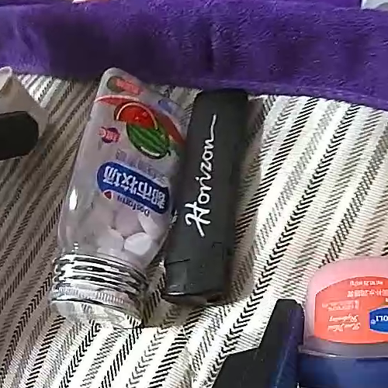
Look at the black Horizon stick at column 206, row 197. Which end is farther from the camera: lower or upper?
Upper

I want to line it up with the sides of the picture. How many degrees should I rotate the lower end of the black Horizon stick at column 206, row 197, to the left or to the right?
Turn it 8° right

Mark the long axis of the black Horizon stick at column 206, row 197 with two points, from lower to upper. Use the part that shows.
column 194, row 307 and column 224, row 88

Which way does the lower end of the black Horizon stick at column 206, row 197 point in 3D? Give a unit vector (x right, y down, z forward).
x=-0.14, y=0.87, z=-0.47

